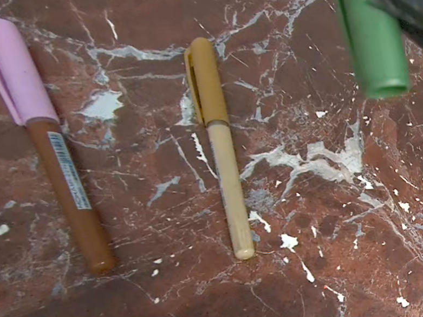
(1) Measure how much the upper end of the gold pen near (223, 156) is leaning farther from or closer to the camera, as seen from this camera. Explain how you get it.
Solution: Ends: upper (194, 37); lower (247, 258)
Axis, lower to upper (right, down, forward): [-0.14, -0.86, 0.49]
Result: 31 degrees farther
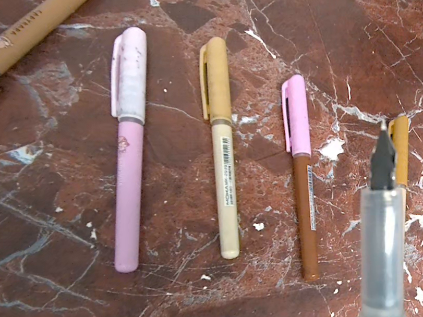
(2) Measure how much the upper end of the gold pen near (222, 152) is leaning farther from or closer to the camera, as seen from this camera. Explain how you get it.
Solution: Ends: upper (211, 36); lower (232, 258)
Axis, lower to upper (right, down, forward): [-0.06, -0.92, 0.38]
Result: 24 degrees farther
